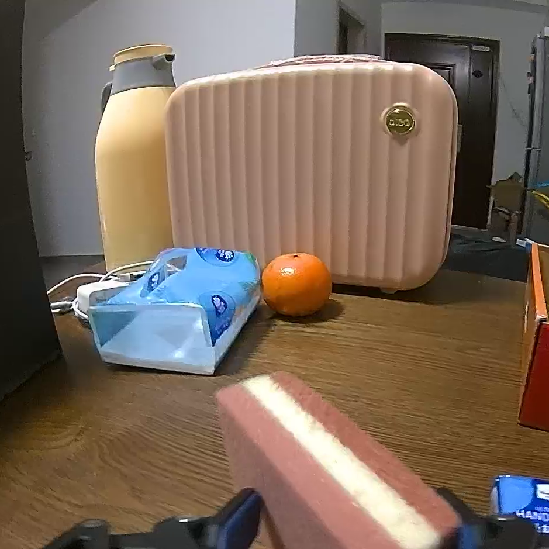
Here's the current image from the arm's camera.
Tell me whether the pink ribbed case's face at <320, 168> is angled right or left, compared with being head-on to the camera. left
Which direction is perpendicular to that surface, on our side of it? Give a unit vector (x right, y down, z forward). [-0.38, 0.30, -0.87]
